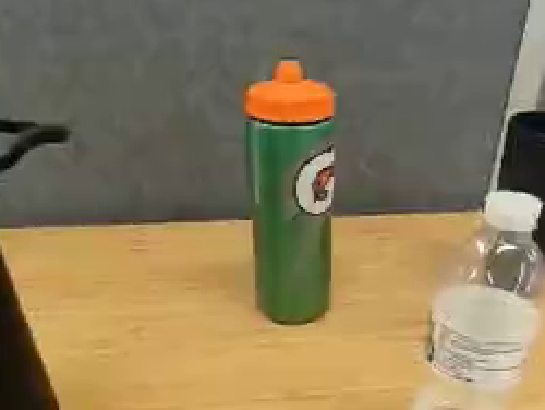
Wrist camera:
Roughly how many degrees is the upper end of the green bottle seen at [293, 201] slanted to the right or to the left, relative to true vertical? Left by 2°.
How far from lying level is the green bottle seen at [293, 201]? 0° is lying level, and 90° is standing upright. 88°.
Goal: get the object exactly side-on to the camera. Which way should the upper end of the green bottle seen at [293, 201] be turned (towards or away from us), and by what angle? Turn it away from us by 23°.
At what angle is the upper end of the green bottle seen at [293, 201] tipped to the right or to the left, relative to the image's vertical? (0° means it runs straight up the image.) Left by 3°.
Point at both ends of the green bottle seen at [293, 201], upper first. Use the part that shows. [287, 59] and [298, 323]
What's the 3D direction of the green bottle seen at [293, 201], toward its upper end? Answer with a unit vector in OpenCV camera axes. [-0.05, -0.93, -0.37]
